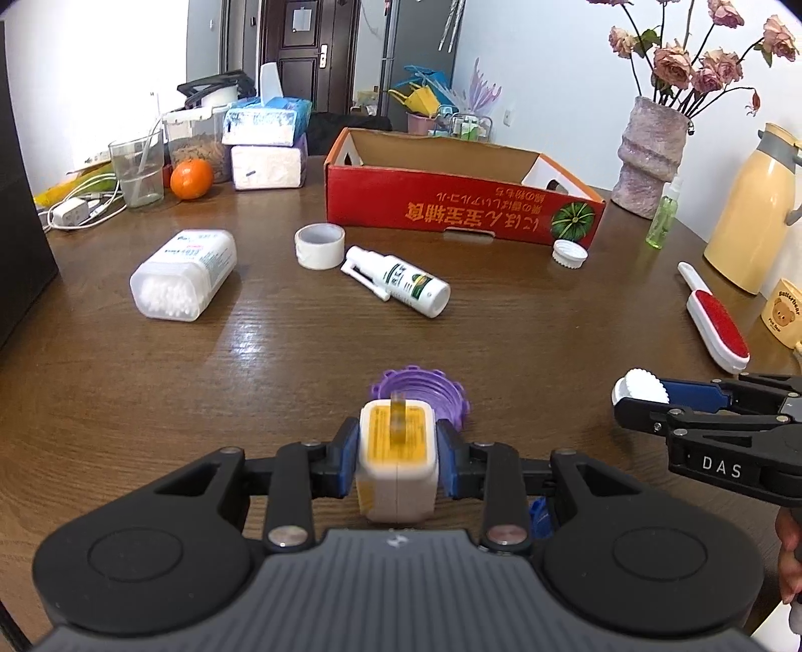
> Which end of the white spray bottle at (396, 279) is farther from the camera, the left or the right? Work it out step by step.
Ends: right (447, 304); left (345, 255)
Axis, left to right (right, down, forward): [0.75, 0.43, -0.50]
Result: The left end
